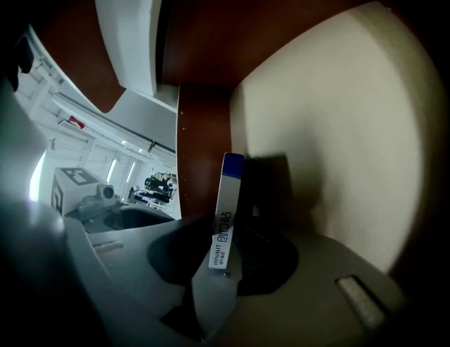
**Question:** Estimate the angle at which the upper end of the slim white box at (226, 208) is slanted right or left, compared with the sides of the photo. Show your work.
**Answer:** Ends: upper (234, 154); lower (216, 269)
Result: 9° right

